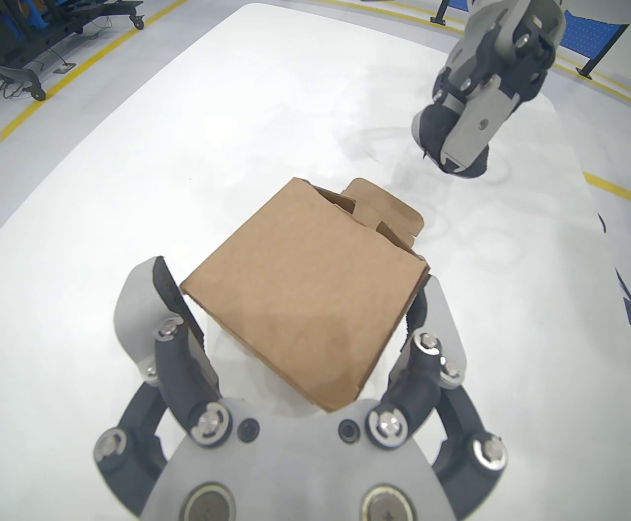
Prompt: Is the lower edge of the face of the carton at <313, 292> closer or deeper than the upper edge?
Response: closer

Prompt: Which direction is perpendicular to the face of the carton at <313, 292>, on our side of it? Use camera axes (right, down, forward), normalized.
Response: (0.16, -0.43, -0.89)

